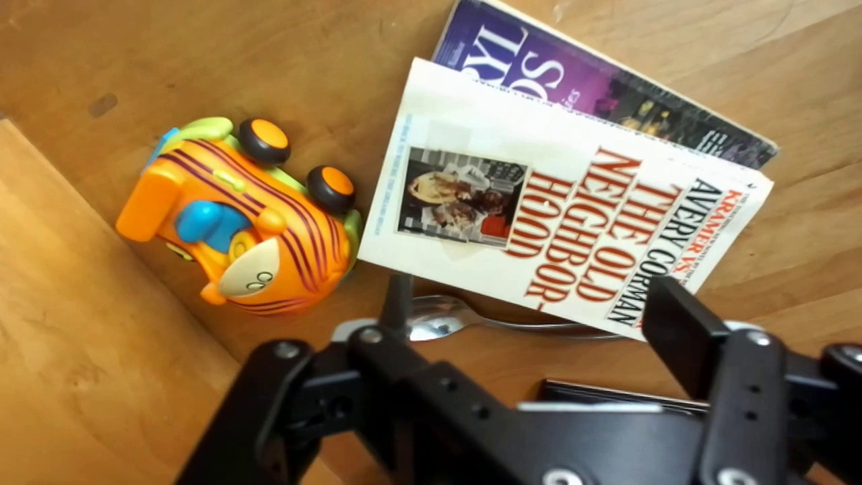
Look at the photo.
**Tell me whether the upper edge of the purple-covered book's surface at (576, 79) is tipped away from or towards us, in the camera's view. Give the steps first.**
Normal (right, down, forward): [-0.10, 0.61, -0.79]
Result: towards

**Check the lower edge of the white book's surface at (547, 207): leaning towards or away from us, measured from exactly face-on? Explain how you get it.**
Normal (right, down, forward): [-0.08, 0.50, -0.86]
Result: away

